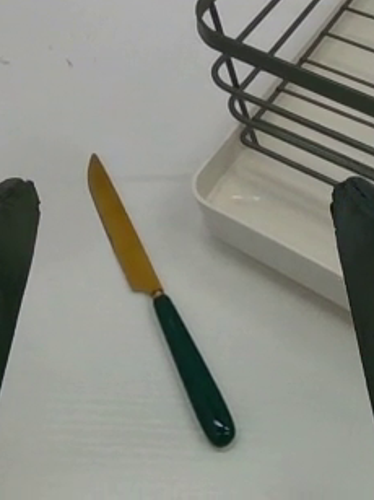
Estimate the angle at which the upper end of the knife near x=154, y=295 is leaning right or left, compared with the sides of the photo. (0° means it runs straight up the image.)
27° left.
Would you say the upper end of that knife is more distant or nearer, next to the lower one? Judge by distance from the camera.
More distant.
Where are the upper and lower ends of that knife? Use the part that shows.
x=85, y=159 and x=231, y=443
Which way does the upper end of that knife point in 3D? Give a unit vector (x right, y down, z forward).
(-0.44, -0.73, 0.53)
